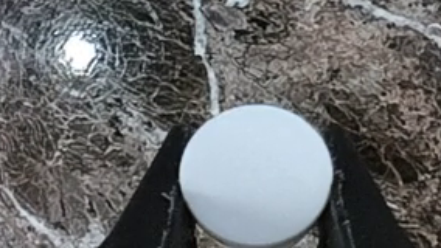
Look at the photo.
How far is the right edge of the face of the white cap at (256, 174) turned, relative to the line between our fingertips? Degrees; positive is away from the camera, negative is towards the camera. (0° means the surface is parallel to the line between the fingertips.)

-4

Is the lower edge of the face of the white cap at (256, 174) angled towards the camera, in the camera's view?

yes

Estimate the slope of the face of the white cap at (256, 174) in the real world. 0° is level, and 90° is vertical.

11°

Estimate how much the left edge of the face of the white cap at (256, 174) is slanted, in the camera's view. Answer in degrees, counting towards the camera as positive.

-4

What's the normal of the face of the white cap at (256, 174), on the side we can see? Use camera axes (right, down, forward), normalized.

[-0.13, -0.30, -0.95]

